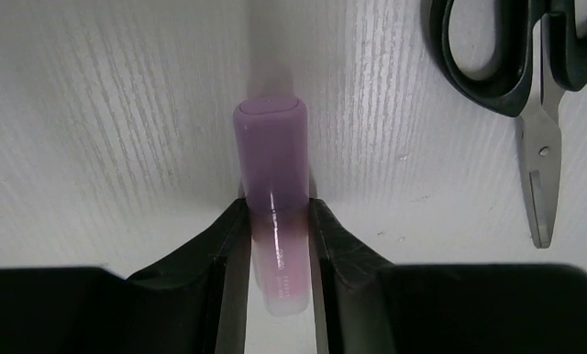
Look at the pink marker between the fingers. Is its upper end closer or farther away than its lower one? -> Closer.
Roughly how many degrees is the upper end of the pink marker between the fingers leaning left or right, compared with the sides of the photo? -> 5° left.
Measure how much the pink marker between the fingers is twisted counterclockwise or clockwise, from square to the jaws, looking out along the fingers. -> 1° counterclockwise.
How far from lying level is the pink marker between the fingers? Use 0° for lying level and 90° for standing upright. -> 0°.
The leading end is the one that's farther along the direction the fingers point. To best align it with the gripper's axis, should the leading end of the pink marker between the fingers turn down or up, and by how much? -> Turn it 75° down.
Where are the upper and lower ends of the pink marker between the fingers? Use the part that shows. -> (268, 97) and (287, 315)
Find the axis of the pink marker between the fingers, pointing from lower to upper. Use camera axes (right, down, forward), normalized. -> x=-0.04, y=-0.79, z=-0.62
